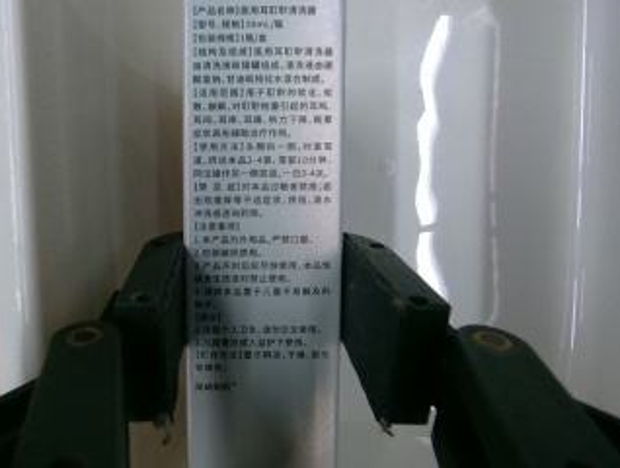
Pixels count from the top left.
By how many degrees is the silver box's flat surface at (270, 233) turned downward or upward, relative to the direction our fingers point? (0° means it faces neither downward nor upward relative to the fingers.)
15° up
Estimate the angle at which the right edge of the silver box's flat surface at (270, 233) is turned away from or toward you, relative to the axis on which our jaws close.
2° toward
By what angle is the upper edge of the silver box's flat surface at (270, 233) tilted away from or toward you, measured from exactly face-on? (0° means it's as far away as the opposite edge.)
3° toward
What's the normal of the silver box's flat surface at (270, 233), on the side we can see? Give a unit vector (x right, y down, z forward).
x=0.18, y=0.05, z=-0.98
